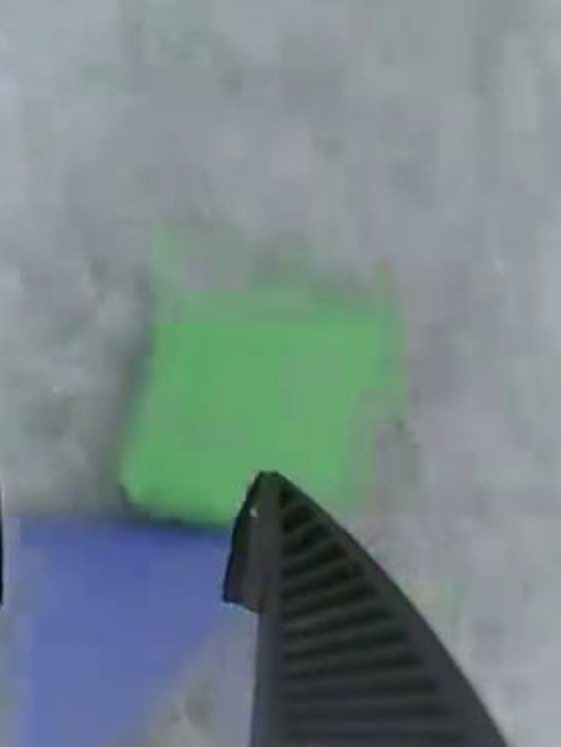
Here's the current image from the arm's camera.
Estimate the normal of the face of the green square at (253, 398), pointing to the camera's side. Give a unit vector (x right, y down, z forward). (0.32, 0.15, -0.93)
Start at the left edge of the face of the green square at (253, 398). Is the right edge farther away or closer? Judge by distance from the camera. Farther away
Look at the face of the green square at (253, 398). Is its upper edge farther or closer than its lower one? Closer
